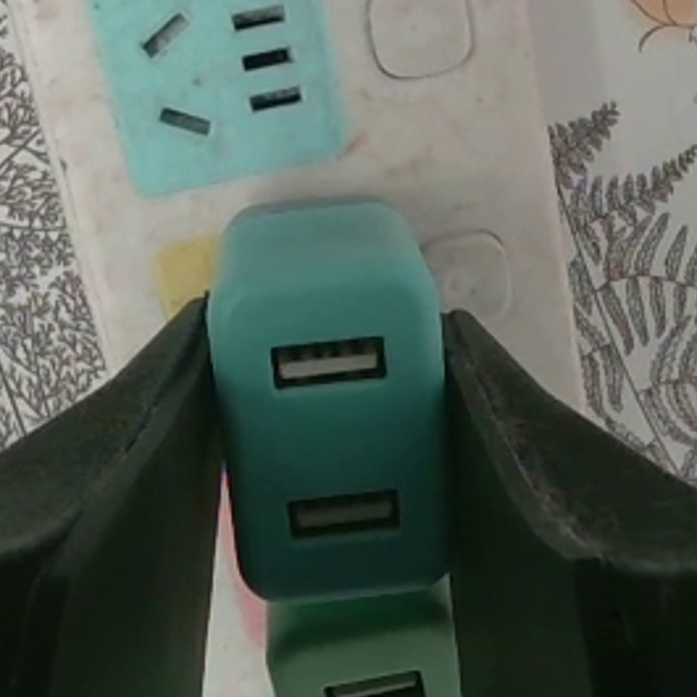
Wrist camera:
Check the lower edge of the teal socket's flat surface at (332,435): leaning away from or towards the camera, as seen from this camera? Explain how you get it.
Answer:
Normal (right, down, forward): x=0.03, y=0.30, z=-0.95
Result: away from the camera
